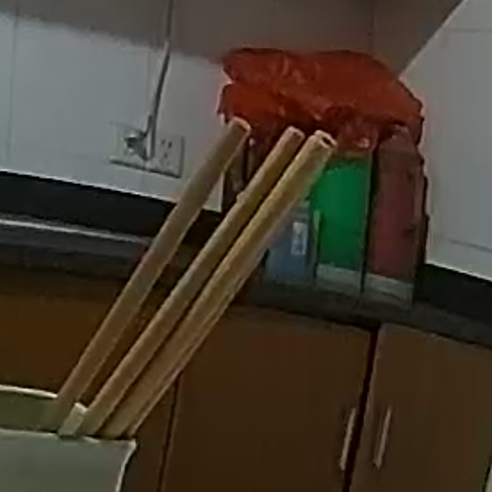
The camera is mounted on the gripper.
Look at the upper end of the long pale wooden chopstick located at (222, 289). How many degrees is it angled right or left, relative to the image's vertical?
right by 35°
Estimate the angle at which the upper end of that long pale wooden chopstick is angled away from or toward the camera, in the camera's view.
toward the camera by 11°
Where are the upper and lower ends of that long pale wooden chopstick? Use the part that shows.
(327, 135) and (111, 442)
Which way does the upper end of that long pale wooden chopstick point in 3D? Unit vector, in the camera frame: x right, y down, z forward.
(0.59, -0.79, -0.15)
